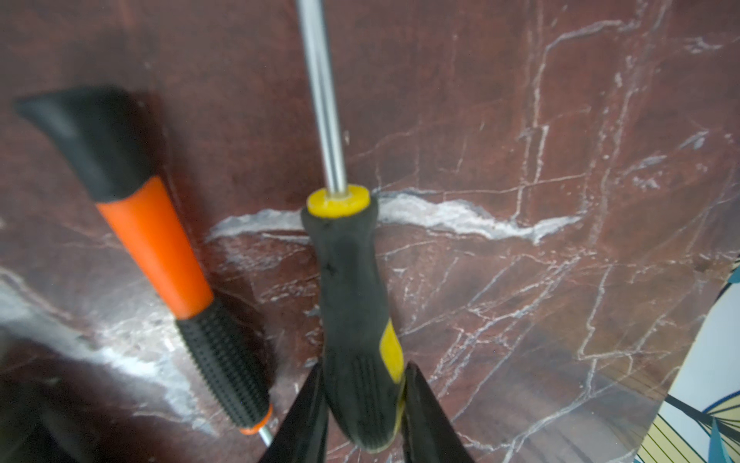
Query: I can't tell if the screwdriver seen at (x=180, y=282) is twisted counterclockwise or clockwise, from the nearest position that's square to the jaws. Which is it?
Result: counterclockwise
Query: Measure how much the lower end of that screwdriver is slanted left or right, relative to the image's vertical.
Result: right by 30°
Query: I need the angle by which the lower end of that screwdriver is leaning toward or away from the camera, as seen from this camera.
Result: away by 28°
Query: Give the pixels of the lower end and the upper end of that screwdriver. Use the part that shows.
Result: (x=271, y=442) and (x=70, y=88)
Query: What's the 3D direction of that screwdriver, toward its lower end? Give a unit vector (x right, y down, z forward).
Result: x=0.20, y=0.88, z=0.42
